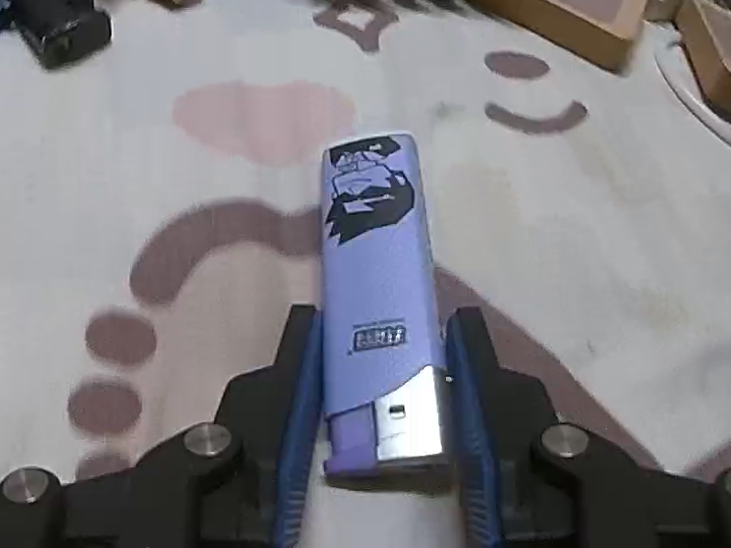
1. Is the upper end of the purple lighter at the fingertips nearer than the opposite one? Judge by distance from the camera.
Nope
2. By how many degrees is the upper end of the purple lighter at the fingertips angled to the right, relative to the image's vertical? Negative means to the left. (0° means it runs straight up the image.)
-5
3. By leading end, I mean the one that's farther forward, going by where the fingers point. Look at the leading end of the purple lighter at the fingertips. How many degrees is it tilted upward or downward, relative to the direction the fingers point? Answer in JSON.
{"direction": "up", "degrees": 34}
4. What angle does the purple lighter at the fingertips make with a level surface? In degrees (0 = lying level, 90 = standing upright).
0 degrees
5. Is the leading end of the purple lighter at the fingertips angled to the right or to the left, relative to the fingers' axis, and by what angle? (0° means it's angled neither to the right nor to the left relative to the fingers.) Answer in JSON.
{"direction": "left", "degrees": 5}
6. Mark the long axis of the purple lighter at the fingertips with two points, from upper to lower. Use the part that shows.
(x=366, y=136) and (x=394, y=474)
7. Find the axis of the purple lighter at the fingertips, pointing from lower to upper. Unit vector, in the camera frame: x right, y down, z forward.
(-0.06, -0.85, 0.52)
